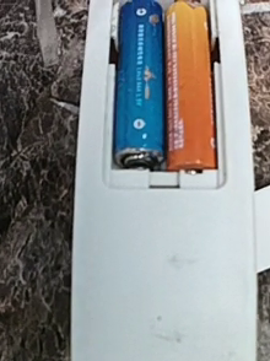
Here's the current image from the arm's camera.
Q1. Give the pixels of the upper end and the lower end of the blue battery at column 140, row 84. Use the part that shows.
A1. column 142, row 0 and column 139, row 168

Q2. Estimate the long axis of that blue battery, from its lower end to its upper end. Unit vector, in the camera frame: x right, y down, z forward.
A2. (0.01, -0.94, 0.35)

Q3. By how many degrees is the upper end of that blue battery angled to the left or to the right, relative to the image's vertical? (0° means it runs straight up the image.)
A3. 1° to the right

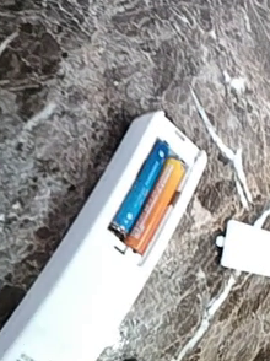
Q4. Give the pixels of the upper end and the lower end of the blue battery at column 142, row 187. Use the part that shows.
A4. column 165, row 142 and column 118, row 232

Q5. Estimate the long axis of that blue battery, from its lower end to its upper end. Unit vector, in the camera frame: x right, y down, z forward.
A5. (0.45, -0.82, 0.36)

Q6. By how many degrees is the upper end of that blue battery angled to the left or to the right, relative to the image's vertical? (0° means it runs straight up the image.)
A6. 28° to the right

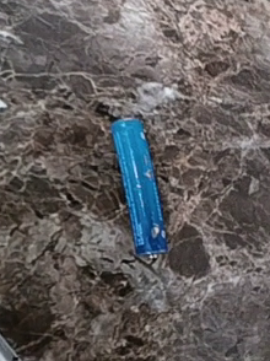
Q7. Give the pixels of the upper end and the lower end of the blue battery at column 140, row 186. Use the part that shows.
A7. column 124, row 118 and column 152, row 255

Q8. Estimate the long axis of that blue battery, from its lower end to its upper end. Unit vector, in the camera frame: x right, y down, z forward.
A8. (-0.19, -0.96, 0.19)

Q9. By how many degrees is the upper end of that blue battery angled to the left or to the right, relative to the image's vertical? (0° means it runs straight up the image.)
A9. 12° to the left

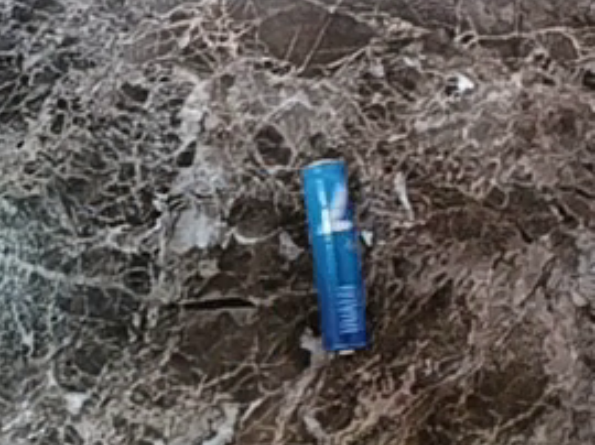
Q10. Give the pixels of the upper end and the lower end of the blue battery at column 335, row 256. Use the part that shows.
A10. column 320, row 161 and column 346, row 352

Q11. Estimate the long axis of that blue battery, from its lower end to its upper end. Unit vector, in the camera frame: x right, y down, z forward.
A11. (-0.16, -0.98, 0.14)

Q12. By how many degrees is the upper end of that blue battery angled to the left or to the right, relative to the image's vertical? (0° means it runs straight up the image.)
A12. 8° to the left

